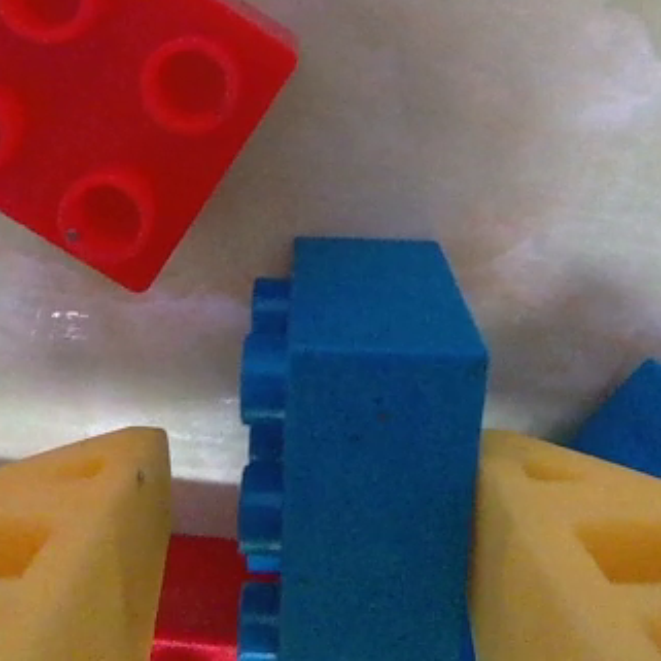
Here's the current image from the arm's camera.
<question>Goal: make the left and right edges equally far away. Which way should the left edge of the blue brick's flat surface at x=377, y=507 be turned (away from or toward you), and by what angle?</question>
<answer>turn it 6 deg away from me</answer>
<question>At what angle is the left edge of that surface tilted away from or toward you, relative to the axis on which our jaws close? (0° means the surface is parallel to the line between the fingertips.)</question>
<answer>1 deg toward me</answer>
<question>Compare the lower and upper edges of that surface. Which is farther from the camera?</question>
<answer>the lower edge</answer>
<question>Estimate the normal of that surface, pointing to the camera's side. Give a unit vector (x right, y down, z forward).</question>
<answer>[0.03, 0.38, -0.92]</answer>
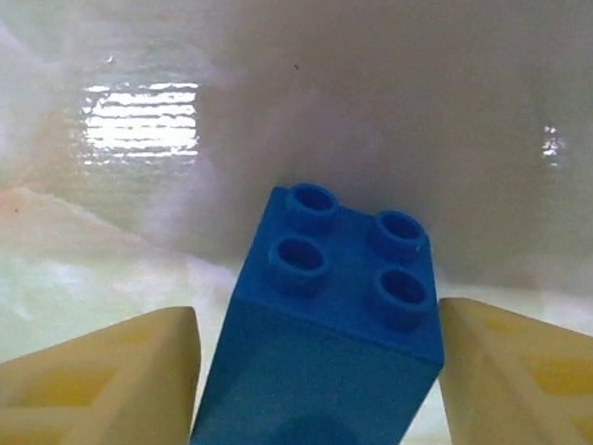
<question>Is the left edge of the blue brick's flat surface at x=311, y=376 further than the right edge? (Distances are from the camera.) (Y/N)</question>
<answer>Y</answer>
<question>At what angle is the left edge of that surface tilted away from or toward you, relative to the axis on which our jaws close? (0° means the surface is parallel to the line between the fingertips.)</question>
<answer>7 deg away from me</answer>
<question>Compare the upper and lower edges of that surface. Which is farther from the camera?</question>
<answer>the lower edge</answer>
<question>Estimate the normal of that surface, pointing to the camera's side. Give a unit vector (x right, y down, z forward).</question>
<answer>[-0.14, 0.55, -0.83]</answer>
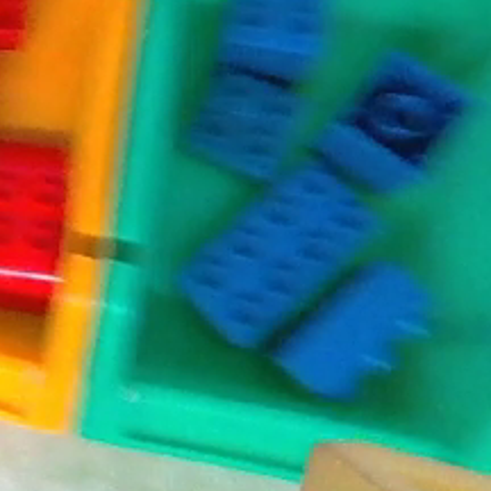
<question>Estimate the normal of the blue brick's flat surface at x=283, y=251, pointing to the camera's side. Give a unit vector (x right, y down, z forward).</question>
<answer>[0.12, -0.18, -0.98]</answer>
